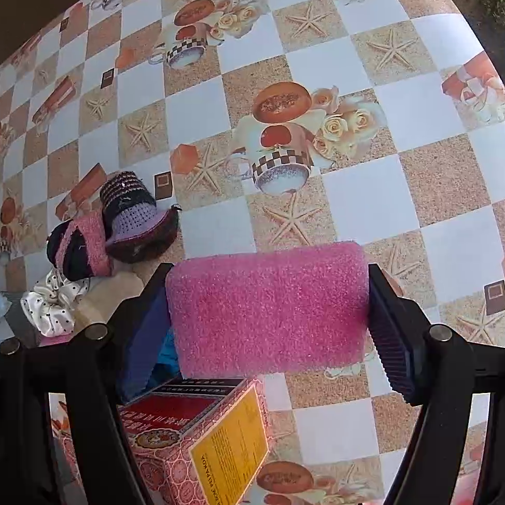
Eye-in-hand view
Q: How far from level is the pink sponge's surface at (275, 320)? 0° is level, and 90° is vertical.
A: 14°
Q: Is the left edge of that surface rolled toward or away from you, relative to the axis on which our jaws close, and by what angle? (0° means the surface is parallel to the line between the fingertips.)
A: 2° away
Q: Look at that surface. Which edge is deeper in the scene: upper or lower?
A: lower
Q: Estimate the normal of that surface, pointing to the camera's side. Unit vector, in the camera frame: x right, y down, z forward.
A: x=-0.08, y=0.11, z=-0.99
